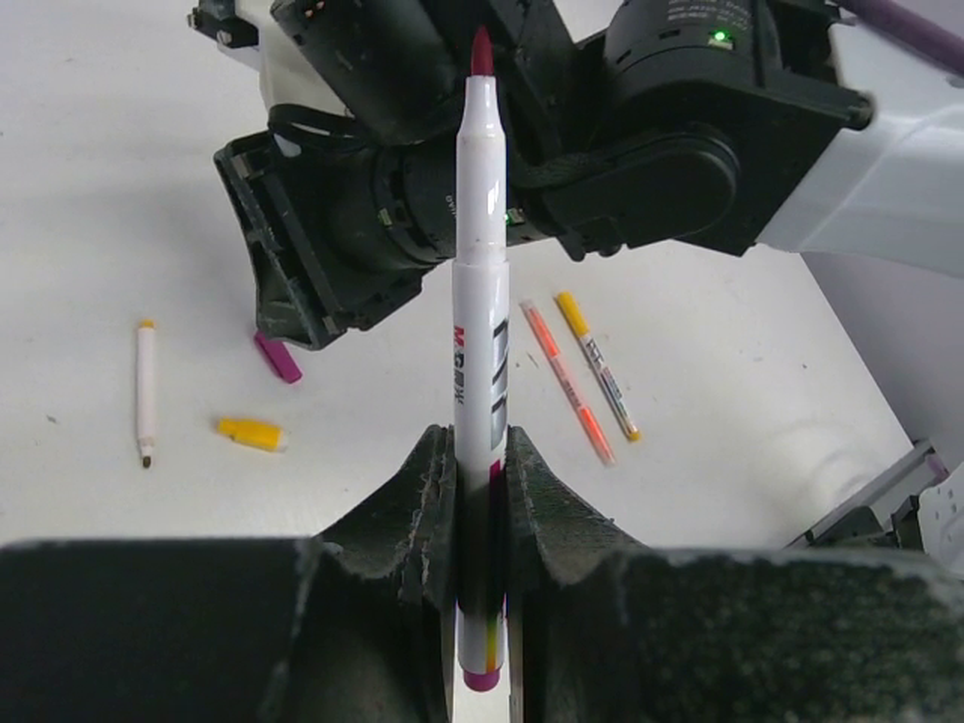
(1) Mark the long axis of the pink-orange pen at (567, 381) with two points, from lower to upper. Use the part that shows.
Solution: (611, 465) and (524, 300)
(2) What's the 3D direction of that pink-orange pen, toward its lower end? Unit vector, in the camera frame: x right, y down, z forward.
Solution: (0.44, 0.88, -0.20)
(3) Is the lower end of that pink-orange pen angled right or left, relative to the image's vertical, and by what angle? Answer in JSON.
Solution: {"direction": "right", "degrees": 28}
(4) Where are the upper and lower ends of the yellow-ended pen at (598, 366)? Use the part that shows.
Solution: (561, 292) and (636, 441)
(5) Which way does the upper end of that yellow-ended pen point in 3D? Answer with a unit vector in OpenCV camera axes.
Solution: (-0.41, -0.89, 0.20)
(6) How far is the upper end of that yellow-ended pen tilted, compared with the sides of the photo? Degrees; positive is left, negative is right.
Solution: 27
